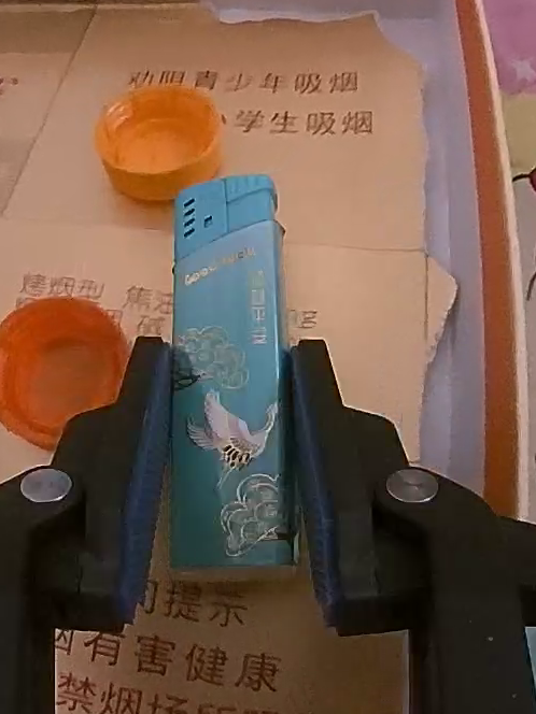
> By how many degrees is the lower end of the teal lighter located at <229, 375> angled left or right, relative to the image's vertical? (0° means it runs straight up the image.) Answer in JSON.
{"direction": "none", "degrees": 0}
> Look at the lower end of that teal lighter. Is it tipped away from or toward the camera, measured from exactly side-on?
Toward.
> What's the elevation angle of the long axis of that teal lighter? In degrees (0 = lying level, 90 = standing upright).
0 deg.
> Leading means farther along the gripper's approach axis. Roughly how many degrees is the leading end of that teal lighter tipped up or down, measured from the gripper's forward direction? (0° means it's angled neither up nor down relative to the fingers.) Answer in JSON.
{"direction": "up", "degrees": 39}
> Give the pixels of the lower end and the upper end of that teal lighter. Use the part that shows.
<231, 573> and <228, 175>
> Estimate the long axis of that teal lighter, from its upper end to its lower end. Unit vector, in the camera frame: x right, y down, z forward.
(0.03, 0.93, -0.37)
